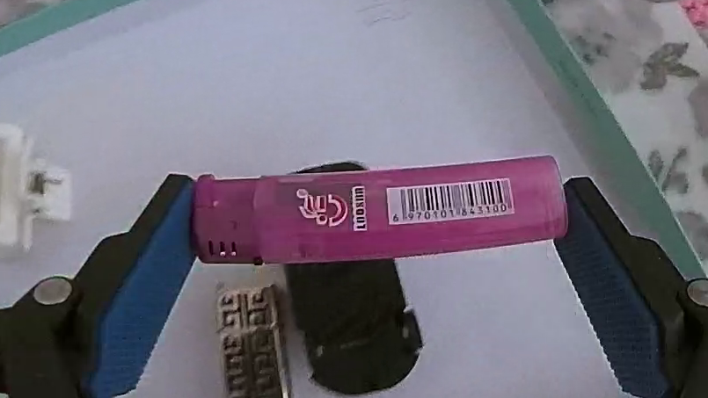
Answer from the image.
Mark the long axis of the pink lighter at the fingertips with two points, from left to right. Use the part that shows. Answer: 189,226 and 563,193
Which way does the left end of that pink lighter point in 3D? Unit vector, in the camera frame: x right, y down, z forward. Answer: [-1.00, 0.09, 0.05]
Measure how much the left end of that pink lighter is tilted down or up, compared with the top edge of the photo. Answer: down by 5 degrees
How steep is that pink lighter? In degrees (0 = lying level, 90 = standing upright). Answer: 1 degree
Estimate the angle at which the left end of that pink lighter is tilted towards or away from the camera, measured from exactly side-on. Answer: away from the camera by 1 degree
